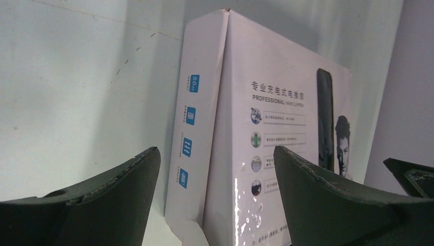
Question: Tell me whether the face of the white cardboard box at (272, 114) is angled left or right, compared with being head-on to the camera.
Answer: Right

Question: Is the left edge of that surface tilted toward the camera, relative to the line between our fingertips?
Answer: Yes

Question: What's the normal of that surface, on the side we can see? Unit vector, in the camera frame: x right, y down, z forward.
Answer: [0.64, -0.04, -0.77]

